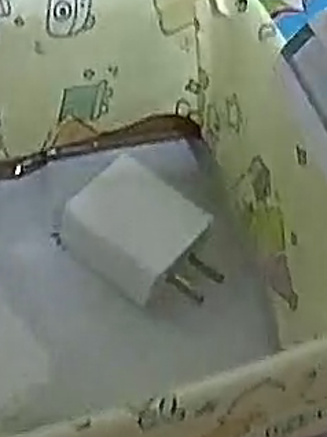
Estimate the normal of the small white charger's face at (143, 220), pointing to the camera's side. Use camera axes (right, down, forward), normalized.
[0.15, -0.51, -0.85]

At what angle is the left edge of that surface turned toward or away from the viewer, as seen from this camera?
Toward by 9°.

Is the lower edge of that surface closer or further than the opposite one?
Closer.

